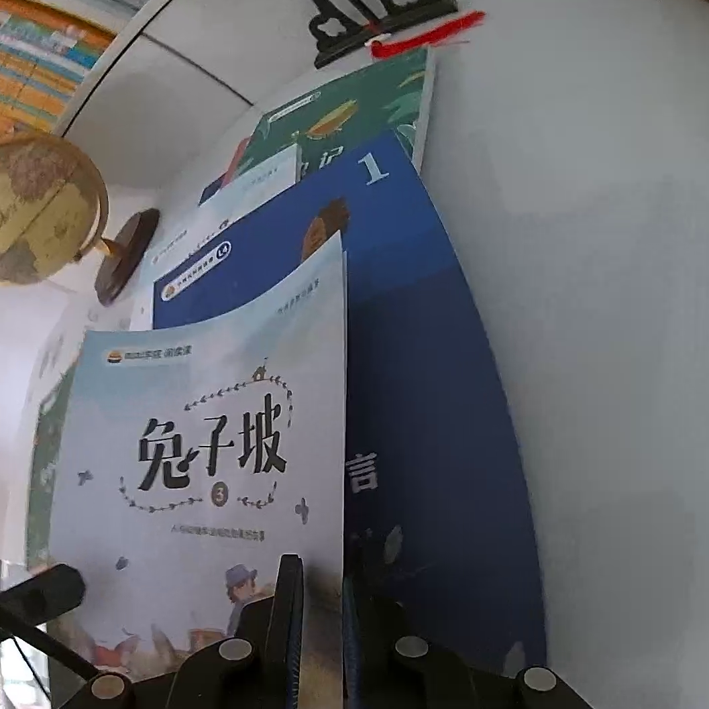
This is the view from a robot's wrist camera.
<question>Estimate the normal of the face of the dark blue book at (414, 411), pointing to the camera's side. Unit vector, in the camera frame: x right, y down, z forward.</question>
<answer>[-0.48, -0.33, -0.81]</answer>
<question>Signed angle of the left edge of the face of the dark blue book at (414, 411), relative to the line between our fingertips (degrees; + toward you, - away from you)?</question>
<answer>-34</answer>
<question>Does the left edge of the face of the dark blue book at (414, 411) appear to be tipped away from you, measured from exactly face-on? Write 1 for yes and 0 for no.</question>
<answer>1</answer>
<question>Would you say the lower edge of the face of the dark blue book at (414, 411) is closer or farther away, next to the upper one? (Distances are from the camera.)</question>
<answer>Closer</answer>
